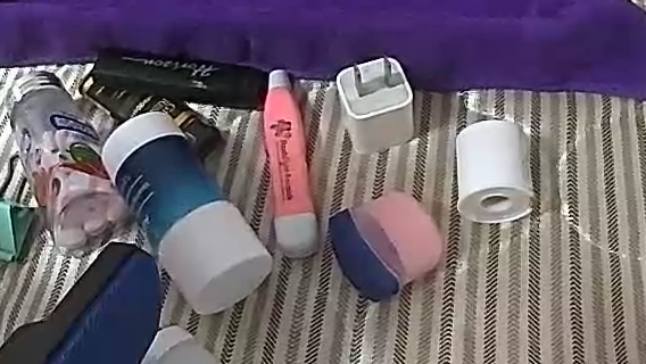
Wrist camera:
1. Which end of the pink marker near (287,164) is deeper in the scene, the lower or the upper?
upper
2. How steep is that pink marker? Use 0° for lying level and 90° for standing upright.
1°
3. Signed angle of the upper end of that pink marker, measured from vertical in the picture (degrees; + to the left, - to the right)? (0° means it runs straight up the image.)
6
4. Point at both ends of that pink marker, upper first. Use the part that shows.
(278,70) and (299,257)
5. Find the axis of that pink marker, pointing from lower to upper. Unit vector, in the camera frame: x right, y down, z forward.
[-0.12, -0.85, 0.52]
